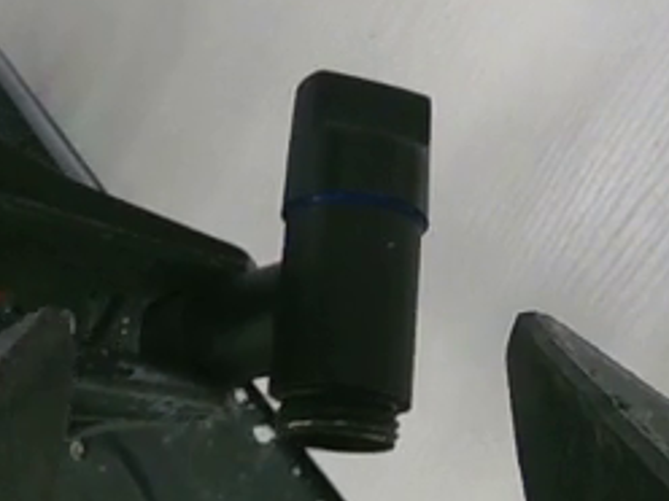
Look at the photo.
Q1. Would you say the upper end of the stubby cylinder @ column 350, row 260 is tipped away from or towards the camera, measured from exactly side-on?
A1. Away.

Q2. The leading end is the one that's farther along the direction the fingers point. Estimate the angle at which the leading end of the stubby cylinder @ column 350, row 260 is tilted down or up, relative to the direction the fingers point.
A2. Up by 19°.

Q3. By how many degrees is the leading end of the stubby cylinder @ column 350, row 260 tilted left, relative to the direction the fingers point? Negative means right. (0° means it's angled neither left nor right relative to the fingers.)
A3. -5

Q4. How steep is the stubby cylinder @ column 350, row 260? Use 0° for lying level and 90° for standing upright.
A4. 8°.

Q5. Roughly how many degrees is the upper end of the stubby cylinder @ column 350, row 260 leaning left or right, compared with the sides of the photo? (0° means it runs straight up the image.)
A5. Right by 4°.

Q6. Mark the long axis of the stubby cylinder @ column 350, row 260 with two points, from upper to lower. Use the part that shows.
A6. column 364, row 75 and column 336, row 448

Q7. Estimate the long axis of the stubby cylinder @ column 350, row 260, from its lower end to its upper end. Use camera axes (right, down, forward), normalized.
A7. (0.08, -0.95, 0.30)

